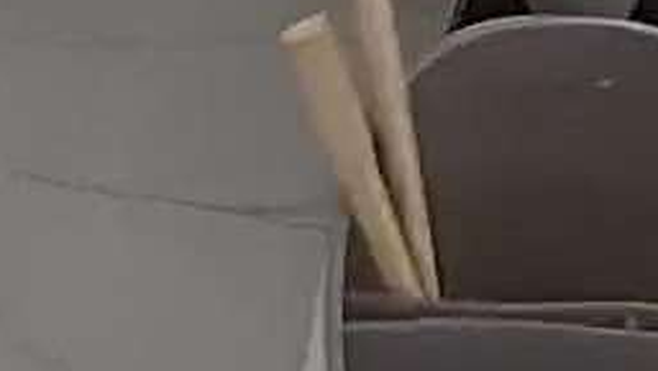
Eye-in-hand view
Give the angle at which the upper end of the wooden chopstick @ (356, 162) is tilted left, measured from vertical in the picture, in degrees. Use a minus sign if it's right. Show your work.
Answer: Ends: upper (302, 19); lower (408, 305)
Result: 20
